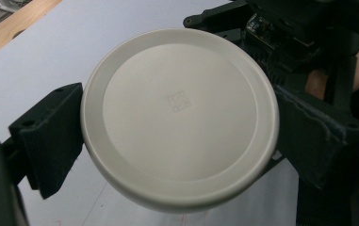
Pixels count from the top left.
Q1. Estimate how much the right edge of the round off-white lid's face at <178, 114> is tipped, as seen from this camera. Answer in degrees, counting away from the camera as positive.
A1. 3

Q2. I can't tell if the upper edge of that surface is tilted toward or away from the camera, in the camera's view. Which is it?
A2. away

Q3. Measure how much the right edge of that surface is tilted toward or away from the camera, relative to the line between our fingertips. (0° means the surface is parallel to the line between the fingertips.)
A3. 1° toward

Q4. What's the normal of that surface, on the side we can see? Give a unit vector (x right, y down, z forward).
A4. (0.05, -0.36, -0.93)

